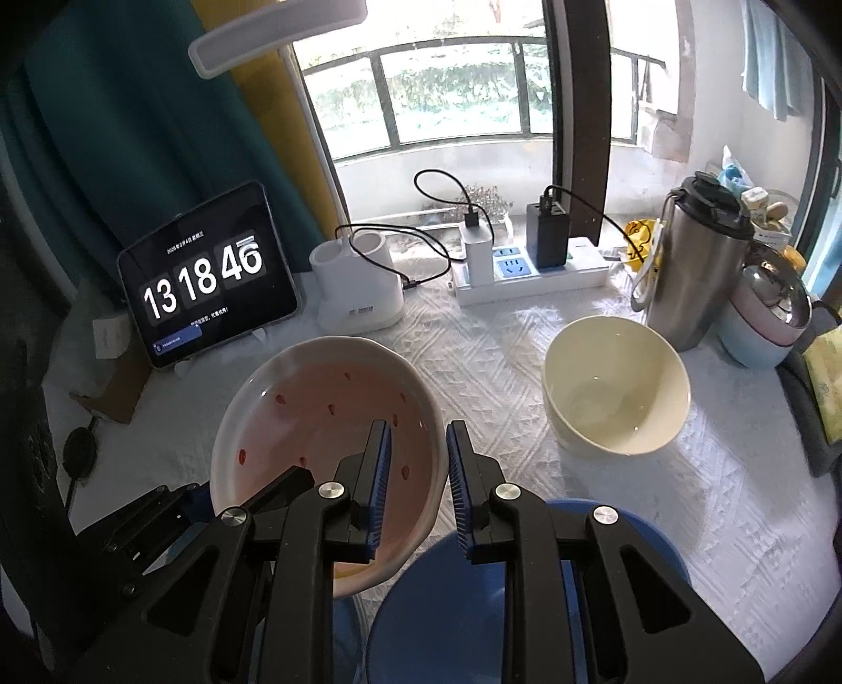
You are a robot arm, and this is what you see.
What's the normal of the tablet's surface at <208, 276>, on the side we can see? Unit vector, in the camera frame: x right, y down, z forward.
(0.21, 0.27, -0.94)

